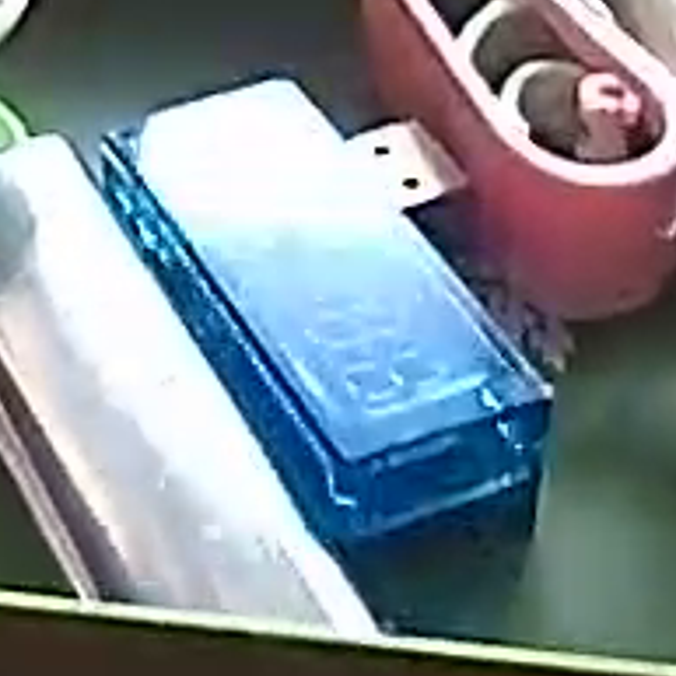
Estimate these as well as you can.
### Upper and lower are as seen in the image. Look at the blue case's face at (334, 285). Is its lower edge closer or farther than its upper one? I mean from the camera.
closer

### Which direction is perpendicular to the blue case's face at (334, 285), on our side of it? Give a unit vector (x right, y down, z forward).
x=0.00, y=-0.71, z=-0.70

